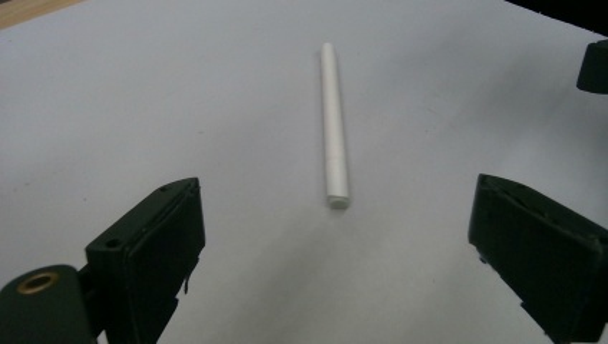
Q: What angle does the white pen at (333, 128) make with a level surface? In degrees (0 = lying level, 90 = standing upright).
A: 0 degrees
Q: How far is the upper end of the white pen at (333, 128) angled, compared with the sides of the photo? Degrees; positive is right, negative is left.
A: -4
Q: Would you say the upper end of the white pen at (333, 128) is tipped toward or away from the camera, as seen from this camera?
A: Away
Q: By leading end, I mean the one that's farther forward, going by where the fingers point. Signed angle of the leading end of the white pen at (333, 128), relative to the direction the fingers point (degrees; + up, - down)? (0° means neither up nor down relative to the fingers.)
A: 39
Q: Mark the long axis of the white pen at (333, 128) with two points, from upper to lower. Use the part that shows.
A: (327, 43) and (339, 208)
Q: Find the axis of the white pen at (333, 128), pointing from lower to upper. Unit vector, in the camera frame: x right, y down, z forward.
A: (-0.01, -0.84, 0.55)
